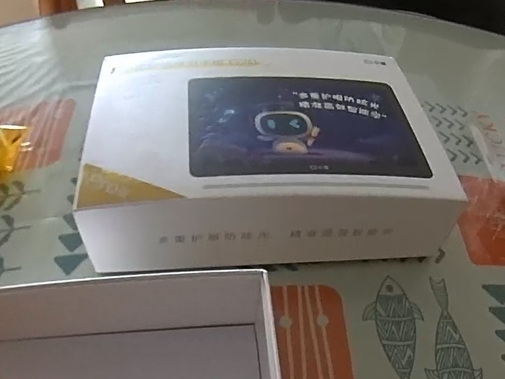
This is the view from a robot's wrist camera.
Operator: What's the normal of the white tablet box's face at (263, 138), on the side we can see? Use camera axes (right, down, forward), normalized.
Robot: [0.06, -0.68, -0.73]
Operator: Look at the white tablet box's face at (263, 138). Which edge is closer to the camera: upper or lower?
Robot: lower
